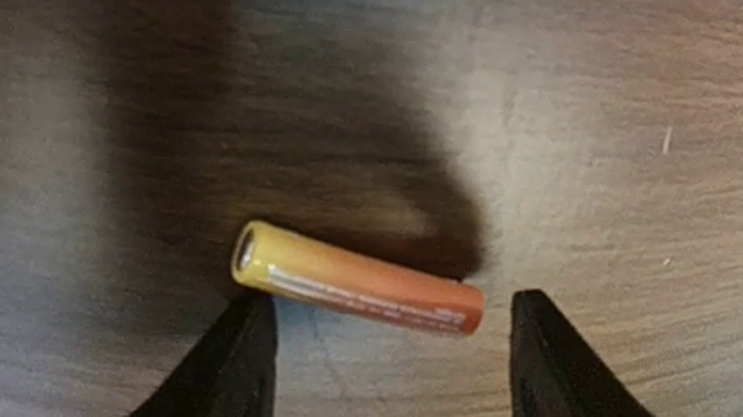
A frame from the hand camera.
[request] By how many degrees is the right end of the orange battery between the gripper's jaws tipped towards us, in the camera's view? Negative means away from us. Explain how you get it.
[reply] Ends: right 481,316; left 236,246
Axis, left to right (right, down, forward): (0.91, 0.30, 0.28)
Result: -18
